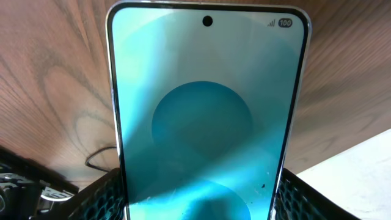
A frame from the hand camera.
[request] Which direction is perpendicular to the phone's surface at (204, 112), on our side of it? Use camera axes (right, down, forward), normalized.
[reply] [-0.05, 0.30, -0.95]
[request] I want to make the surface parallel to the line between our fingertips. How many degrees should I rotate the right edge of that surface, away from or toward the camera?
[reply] turn it 2° away from the camera
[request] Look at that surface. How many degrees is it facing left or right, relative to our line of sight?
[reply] 1° left
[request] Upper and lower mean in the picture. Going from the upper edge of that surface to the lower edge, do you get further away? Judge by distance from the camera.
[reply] yep
